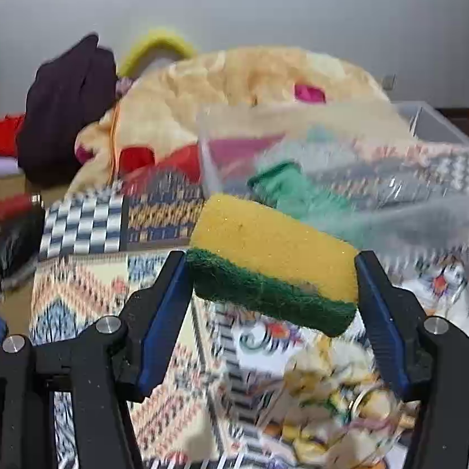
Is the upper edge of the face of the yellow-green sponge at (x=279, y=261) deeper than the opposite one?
Yes.
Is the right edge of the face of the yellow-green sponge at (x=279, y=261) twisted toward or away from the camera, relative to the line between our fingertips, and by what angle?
7 deg away from the camera.
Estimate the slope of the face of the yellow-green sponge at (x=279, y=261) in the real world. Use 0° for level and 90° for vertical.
19 deg.
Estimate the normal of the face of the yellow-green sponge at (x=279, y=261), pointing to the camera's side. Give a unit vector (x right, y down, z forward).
[0.04, -0.42, -0.91]
